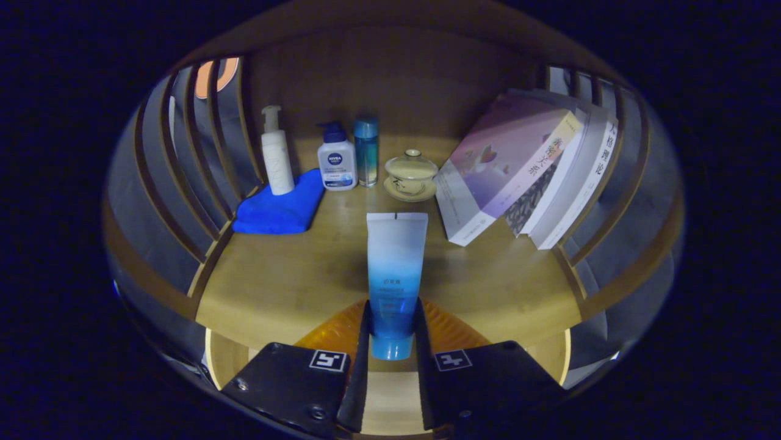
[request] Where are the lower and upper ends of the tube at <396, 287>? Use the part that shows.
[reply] <389, 360> and <402, 211>
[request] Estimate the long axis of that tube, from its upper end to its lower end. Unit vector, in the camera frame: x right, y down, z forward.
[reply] x=-0.07, y=1.00, z=0.03
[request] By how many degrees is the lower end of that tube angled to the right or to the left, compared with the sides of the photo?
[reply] 5 degrees left
